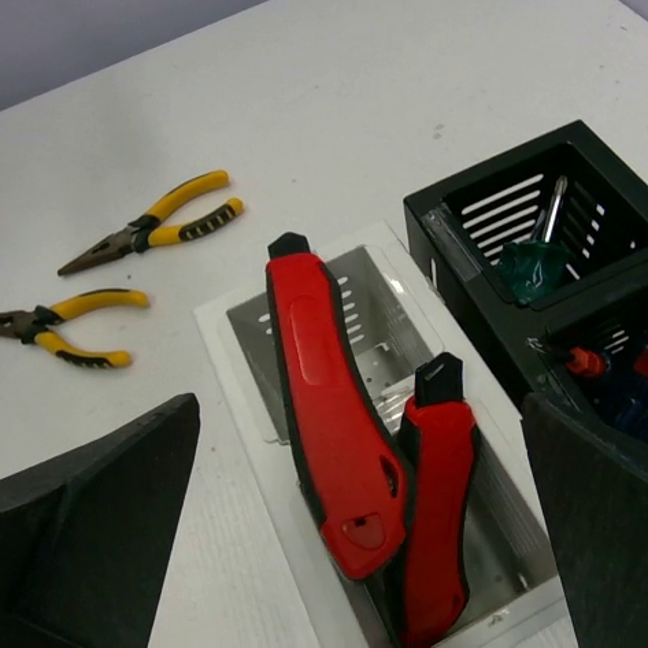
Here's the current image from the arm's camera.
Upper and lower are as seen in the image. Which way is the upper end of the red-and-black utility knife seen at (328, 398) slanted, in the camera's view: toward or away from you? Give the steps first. Ends: upper (284, 234); lower (375, 574)
Axis, lower to upper (right, down, forward): [-0.23, -0.82, 0.53]
Result: Away.
